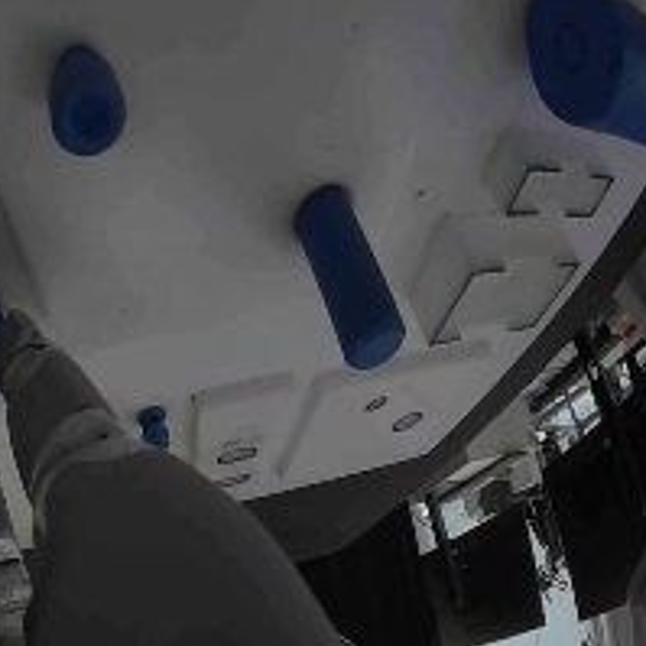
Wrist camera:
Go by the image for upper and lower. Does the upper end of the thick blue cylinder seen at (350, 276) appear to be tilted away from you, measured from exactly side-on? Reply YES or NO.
YES
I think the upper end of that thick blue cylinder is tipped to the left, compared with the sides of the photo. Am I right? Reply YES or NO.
YES
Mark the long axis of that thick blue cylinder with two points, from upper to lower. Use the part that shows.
(312, 194) and (384, 362)
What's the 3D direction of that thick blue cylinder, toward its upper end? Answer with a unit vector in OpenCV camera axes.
(-0.38, -0.83, 0.41)
